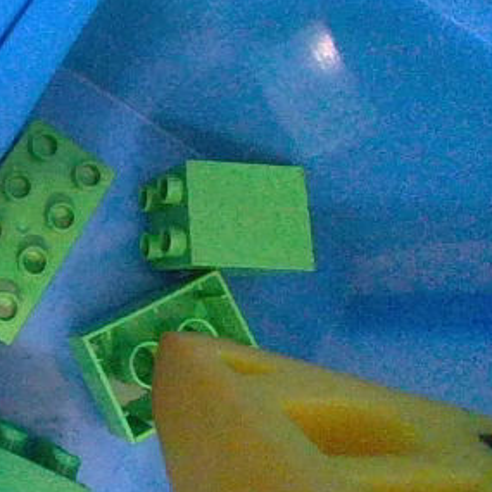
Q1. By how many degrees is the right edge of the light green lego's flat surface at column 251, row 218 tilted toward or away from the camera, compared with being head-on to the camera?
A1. Away by 28 degrees.

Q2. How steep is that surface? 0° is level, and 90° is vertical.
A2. 2 degrees.

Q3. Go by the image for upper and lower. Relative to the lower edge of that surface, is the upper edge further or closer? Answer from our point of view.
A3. Further.

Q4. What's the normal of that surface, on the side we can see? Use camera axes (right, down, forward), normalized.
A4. (0.46, -0.10, -0.88)

